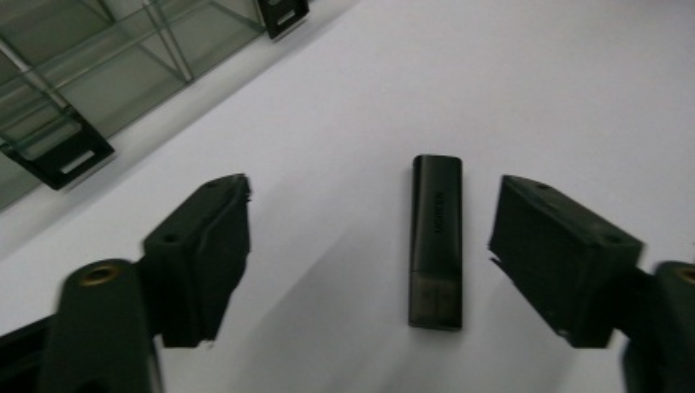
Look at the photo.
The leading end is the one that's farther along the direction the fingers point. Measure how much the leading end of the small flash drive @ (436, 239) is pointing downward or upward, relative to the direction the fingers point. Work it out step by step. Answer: Ends: upper (435, 155); lower (437, 328)
Axis, lower to upper (right, down, forward): (0.10, -0.88, 0.46)
Fingers: (0.00, -0.30, 0.95)
Result: up by 45 deg
